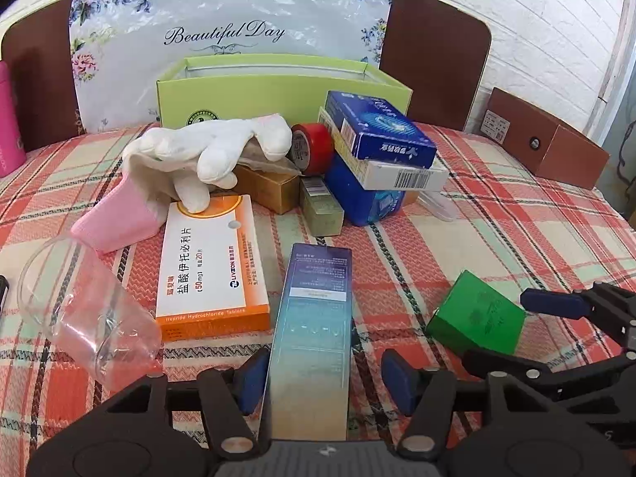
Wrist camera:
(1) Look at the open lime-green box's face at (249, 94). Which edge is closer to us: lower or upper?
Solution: upper
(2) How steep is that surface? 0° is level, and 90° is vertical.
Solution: 89°
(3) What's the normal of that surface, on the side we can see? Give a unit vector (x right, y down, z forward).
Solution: [0.19, 0.68, -0.70]
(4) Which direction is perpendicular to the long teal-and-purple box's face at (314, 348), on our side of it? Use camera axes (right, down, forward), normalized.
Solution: [0.06, -0.75, -0.65]
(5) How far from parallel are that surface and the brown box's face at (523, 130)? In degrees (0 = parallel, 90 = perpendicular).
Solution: 86°
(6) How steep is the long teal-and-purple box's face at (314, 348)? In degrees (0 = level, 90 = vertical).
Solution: 5°
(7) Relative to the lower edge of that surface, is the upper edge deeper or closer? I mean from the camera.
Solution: deeper
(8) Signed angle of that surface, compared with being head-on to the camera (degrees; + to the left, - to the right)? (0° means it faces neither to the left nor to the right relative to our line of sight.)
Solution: -3
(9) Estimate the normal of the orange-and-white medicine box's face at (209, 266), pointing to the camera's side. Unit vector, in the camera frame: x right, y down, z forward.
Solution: [0.14, -0.74, -0.66]
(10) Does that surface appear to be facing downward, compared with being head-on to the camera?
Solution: nope
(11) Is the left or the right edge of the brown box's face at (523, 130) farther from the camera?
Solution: left
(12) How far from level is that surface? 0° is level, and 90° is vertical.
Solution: 90°
